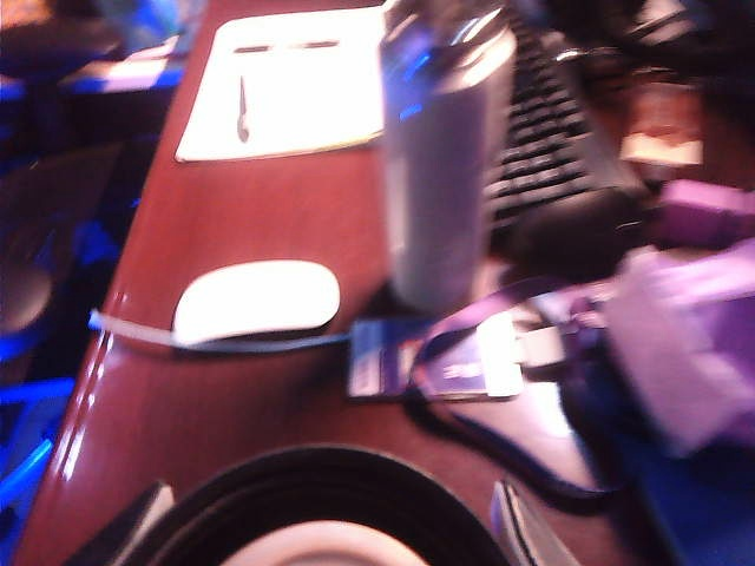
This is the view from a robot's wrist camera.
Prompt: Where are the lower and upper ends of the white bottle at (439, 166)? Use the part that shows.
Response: (431, 312) and (448, 0)

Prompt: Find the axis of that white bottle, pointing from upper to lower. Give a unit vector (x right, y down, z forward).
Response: [0.04, 0.67, 0.74]

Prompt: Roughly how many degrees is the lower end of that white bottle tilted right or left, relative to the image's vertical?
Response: 3 degrees left

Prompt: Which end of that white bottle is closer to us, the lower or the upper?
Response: upper

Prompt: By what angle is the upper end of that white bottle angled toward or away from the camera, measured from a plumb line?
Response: 1 degree away

